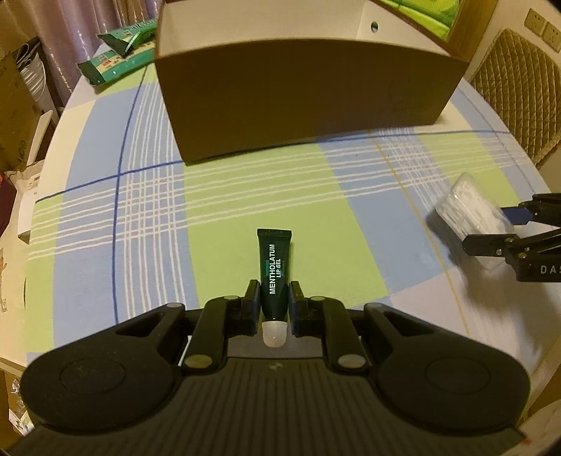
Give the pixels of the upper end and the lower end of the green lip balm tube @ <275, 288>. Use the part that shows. <274, 228> and <276, 347>
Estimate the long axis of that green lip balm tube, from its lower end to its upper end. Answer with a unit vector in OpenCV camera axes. x=-0.02, y=-0.82, z=0.57
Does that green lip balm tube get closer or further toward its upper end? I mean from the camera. Further
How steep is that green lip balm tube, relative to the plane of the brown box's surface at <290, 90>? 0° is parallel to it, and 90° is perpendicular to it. 70°
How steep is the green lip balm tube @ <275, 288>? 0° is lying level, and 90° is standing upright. 9°
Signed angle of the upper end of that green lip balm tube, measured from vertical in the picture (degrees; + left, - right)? 1
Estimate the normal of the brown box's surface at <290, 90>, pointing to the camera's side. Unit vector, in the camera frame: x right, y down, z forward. x=0.31, y=0.87, z=-0.38
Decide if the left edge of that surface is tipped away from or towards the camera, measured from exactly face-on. Towards the camera
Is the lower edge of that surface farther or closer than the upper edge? Farther
